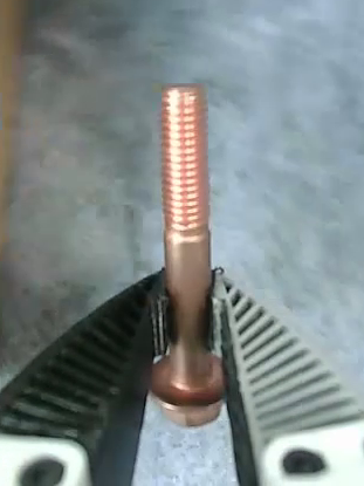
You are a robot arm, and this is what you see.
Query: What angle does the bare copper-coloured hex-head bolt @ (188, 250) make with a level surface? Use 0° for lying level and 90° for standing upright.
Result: 8°.
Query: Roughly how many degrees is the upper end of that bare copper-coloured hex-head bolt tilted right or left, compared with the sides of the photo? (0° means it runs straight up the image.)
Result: 1° left.
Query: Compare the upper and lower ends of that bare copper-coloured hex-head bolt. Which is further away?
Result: The lower end.
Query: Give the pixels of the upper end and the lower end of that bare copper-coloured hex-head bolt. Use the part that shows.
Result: (186, 84) and (189, 425)
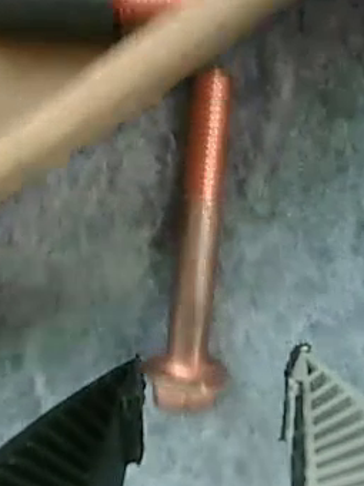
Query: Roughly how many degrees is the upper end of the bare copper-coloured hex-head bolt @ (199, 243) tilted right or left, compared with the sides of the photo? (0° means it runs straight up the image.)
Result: 6° right.
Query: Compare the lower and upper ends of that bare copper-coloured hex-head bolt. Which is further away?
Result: The lower end.
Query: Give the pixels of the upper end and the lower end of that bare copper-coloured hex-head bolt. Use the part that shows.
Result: (216, 68) and (182, 411)
